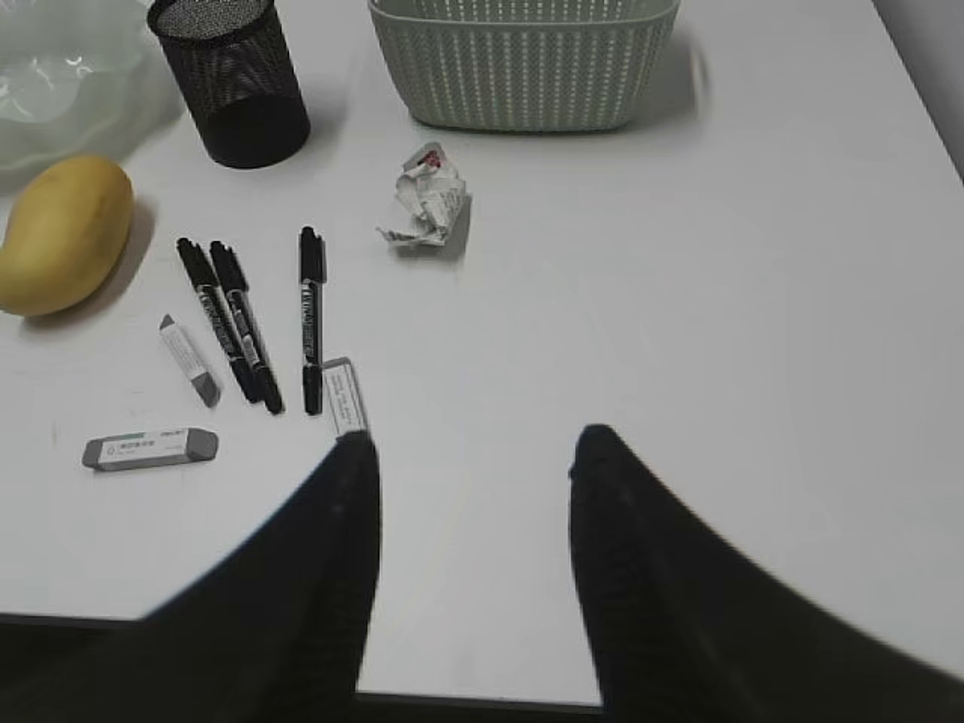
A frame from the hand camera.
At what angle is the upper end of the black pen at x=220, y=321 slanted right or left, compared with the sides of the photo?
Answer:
23° left.
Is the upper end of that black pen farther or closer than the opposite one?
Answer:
Farther.
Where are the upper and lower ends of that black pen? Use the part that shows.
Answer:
x=184, y=237 and x=254, y=402
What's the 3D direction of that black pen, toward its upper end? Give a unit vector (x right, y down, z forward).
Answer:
x=-0.48, y=-0.71, z=0.53
